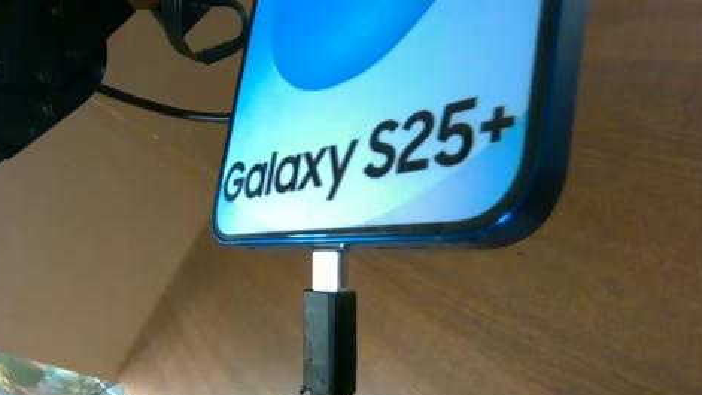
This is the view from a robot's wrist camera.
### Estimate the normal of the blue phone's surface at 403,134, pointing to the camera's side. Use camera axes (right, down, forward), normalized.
(-0.63, -0.36, -0.69)

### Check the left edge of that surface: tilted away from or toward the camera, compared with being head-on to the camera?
away from the camera

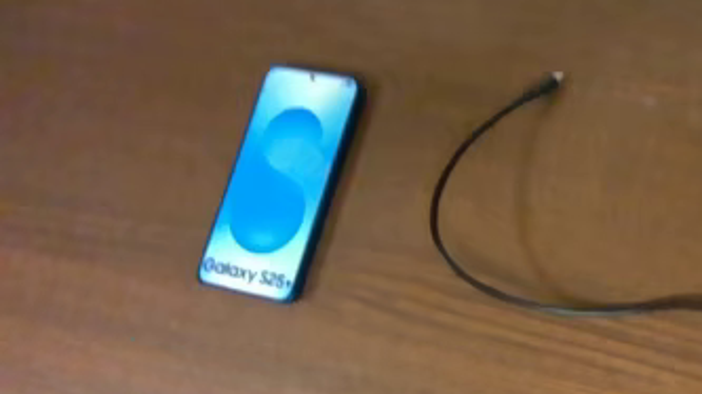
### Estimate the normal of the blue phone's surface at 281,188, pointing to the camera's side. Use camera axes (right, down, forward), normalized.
(-0.53, -0.32, -0.78)

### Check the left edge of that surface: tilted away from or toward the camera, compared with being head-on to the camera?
away from the camera

